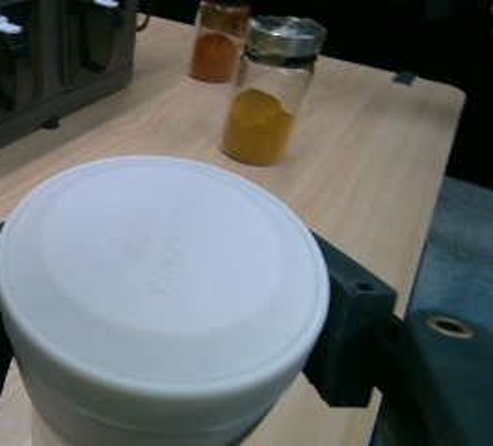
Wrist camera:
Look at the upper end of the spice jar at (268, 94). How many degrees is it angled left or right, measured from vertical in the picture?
Right by 19 deg
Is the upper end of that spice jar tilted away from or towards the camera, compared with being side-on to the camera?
Towards
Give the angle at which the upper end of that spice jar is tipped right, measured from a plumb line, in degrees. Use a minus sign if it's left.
2
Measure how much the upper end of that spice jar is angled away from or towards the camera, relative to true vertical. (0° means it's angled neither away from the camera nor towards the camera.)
Away by 2 deg
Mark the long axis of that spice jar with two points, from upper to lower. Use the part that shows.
(295, 17) and (245, 162)
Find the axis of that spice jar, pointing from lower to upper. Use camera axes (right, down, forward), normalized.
[0.28, -0.77, -0.58]
